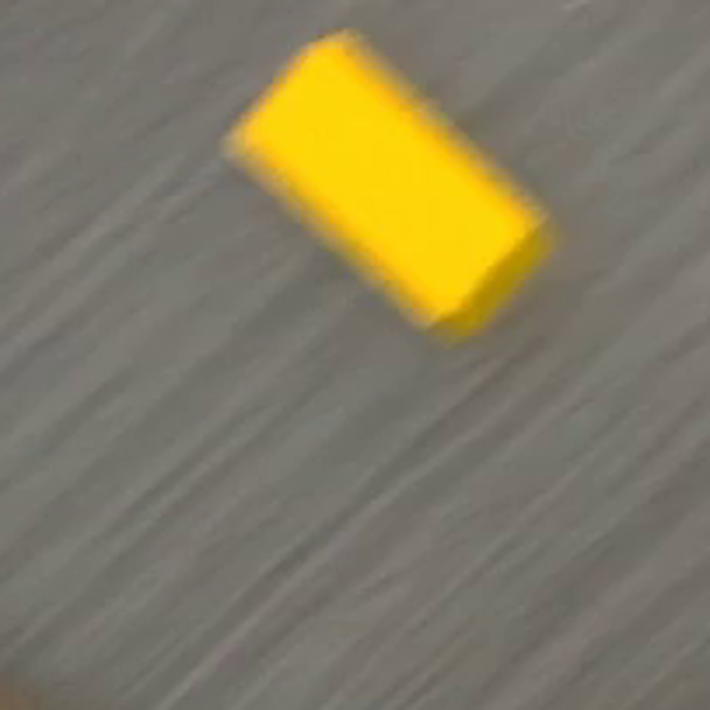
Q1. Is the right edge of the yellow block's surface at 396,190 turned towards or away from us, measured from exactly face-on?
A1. towards

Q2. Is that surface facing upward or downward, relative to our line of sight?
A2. up

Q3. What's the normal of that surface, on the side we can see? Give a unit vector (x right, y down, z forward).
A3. (-0.41, -0.23, -0.88)

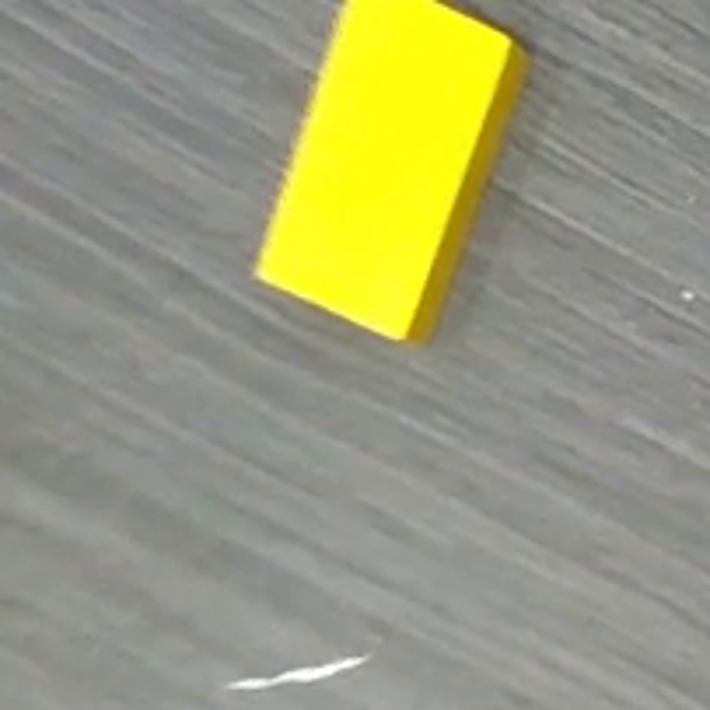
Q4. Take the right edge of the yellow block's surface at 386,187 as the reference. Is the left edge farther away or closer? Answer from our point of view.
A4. farther away

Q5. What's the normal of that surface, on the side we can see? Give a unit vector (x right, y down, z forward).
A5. (-0.34, -0.06, -0.94)

